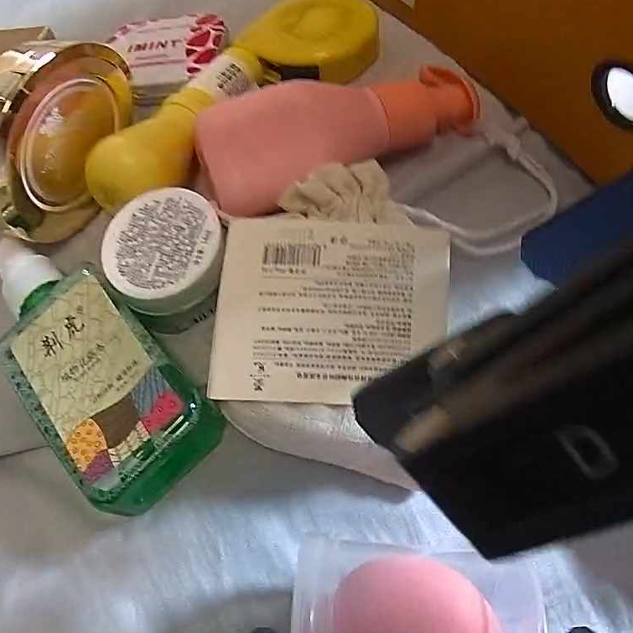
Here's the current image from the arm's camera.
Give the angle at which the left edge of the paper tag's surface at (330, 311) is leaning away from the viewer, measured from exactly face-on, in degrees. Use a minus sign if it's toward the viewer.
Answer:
1
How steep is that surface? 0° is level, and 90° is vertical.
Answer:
8°
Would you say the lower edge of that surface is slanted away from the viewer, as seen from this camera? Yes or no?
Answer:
no
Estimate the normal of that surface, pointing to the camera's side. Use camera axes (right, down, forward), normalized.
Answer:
[-0.04, -0.31, -0.95]
